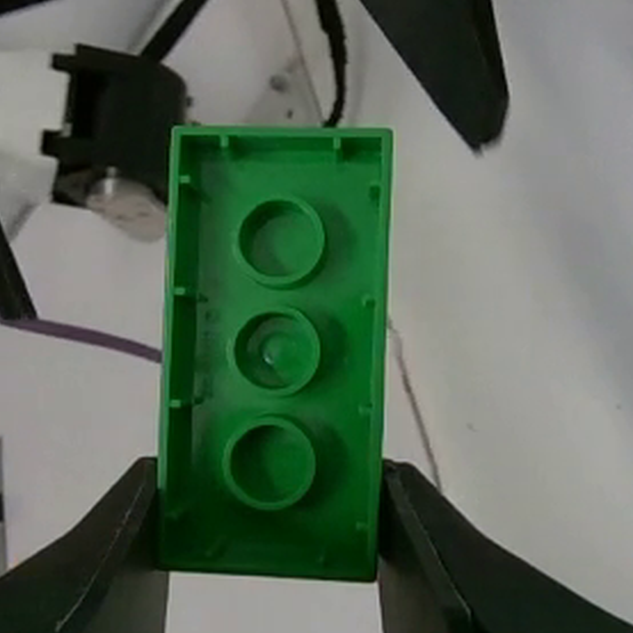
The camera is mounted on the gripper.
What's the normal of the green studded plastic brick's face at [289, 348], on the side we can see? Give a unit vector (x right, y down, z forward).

[-0.10, -0.13, -0.99]

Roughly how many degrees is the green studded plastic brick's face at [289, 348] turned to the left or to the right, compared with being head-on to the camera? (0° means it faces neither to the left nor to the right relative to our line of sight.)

7° left

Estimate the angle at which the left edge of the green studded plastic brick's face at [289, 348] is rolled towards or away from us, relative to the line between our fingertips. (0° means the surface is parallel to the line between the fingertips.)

8° away

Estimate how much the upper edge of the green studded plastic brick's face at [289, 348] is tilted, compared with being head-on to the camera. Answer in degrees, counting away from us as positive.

5

